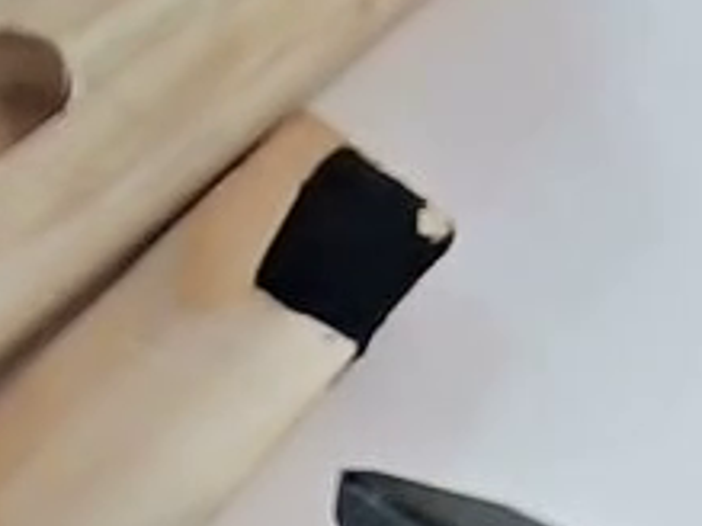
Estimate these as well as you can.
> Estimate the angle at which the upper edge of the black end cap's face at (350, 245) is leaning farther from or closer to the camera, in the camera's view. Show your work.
Normal (right, down, forward): (0.32, -0.36, -0.87)
Result: 24° farther.
